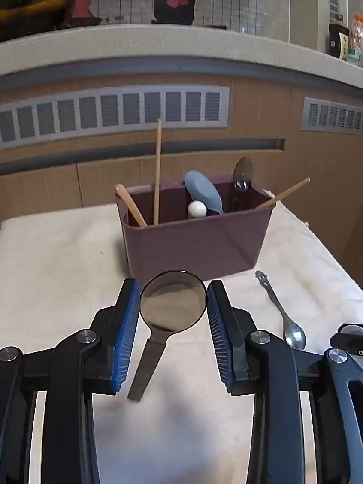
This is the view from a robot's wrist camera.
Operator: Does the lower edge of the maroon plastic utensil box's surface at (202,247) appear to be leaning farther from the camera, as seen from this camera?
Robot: Yes.
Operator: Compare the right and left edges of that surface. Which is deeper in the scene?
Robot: Right.
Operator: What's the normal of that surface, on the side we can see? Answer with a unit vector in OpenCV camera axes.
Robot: (0.31, 0.62, -0.72)
